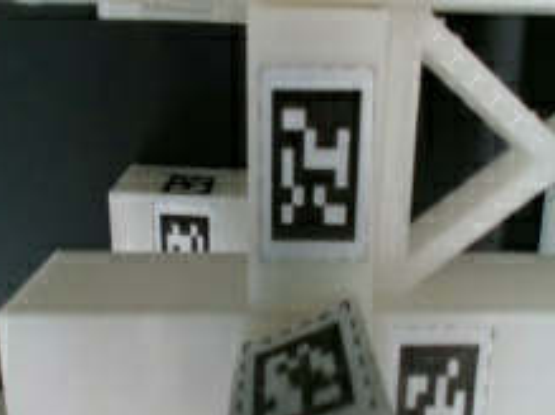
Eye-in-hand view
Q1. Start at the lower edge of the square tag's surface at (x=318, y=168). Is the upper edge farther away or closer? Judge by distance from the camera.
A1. Closer

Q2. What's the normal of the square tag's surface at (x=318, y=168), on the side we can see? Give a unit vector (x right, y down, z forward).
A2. [0.03, 0.24, -0.97]

